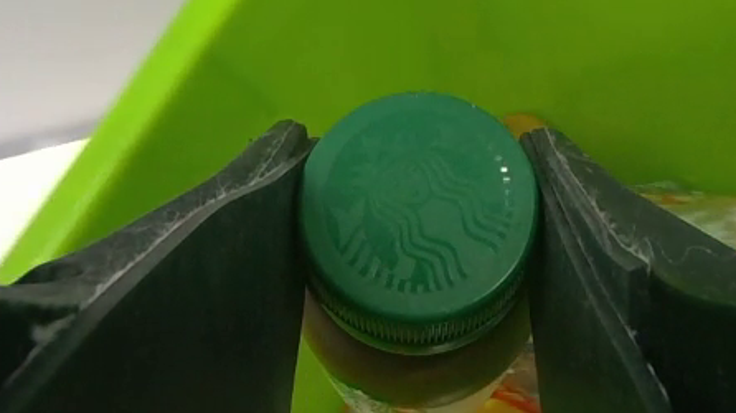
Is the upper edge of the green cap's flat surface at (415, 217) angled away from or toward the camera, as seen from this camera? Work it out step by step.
Normal (right, down, forward): (-0.15, -0.40, -0.91)
Result: Away from the camera

